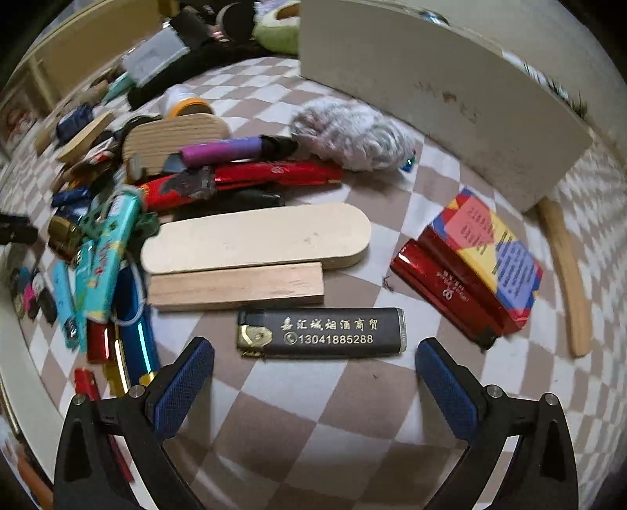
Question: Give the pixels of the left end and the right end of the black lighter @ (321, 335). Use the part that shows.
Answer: (236, 331) and (406, 333)

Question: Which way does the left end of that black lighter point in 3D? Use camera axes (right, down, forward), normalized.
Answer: x=-1.00, y=-0.01, z=0.01

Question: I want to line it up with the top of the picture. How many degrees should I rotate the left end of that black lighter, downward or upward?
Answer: 0°

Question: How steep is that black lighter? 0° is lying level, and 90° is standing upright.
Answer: 1°

